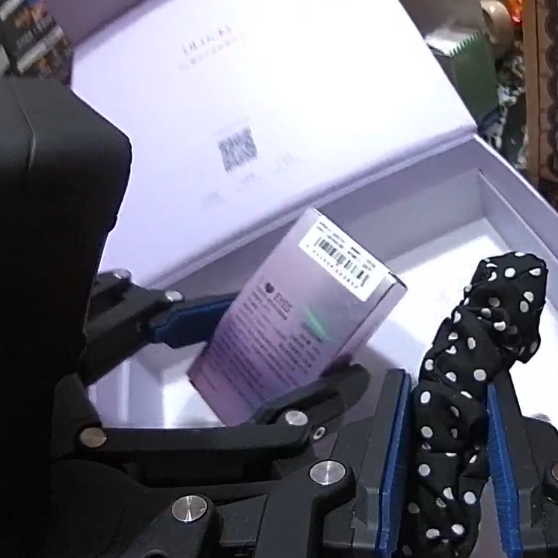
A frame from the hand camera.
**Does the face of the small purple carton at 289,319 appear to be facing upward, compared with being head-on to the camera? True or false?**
True

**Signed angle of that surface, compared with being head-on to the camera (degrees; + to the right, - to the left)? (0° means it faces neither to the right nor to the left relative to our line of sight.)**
-32

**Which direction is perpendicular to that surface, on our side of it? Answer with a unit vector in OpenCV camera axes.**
[-0.53, -0.24, -0.81]

